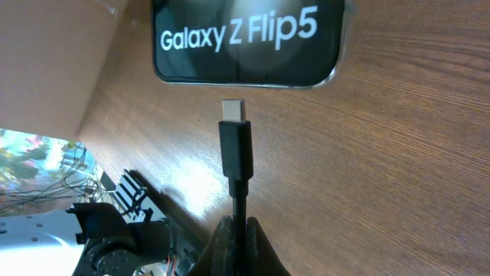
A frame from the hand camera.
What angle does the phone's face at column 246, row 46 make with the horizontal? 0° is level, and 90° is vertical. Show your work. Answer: Normal (right, down, forward): x=-0.58, y=0.15, z=-0.80
Up: x=-0.57, y=-0.19, z=-0.80
Result: 20 degrees
